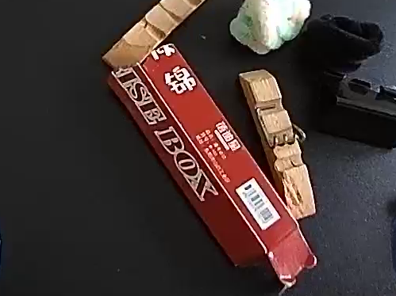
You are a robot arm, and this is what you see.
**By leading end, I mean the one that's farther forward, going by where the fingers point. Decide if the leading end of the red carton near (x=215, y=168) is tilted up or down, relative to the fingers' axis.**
up

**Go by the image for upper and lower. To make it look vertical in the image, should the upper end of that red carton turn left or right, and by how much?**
turn it 35° right

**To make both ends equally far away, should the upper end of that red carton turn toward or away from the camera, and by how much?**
turn it 4° toward the camera

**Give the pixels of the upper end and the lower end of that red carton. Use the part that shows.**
(x=137, y=53) and (x=295, y=282)

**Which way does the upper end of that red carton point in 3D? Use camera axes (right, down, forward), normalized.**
x=-0.56, y=-0.82, z=0.11

